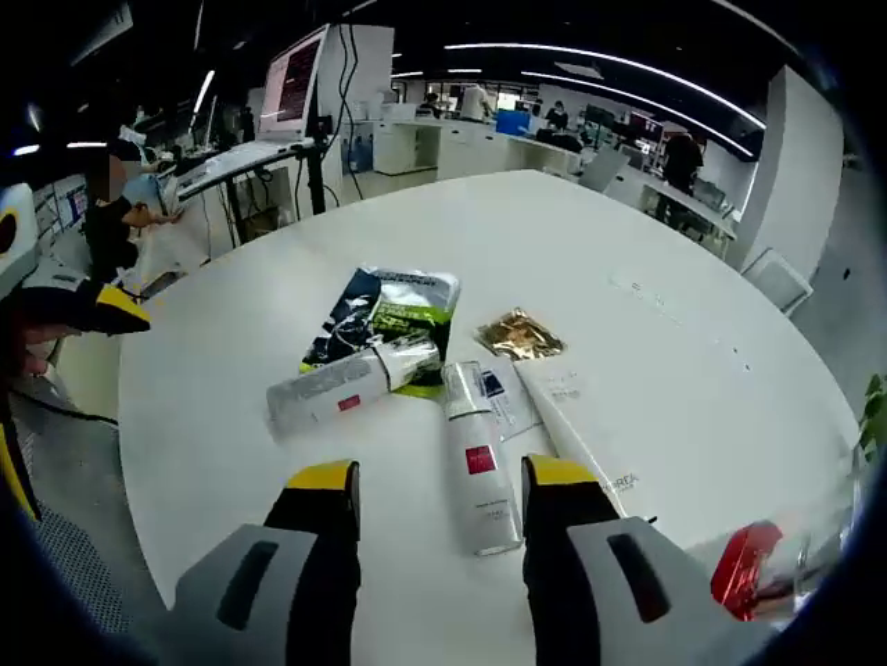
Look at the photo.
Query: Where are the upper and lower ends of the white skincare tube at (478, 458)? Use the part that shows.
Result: (457, 362) and (498, 552)
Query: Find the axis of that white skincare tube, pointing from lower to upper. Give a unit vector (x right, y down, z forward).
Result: x=-0.13, y=-0.67, z=0.73
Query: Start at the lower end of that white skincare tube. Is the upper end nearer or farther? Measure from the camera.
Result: Farther
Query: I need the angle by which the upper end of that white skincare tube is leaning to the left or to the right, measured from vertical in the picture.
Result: Left by 12 degrees
